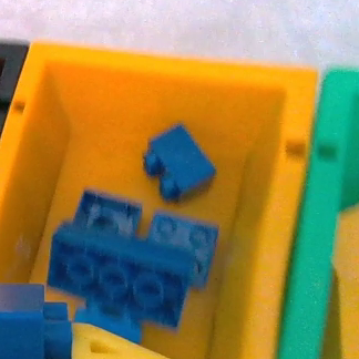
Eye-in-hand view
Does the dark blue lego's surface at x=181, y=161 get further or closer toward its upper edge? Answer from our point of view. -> further
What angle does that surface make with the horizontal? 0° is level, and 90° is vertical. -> 2 degrees
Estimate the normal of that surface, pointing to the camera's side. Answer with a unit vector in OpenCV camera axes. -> (0.07, -0.31, -0.95)
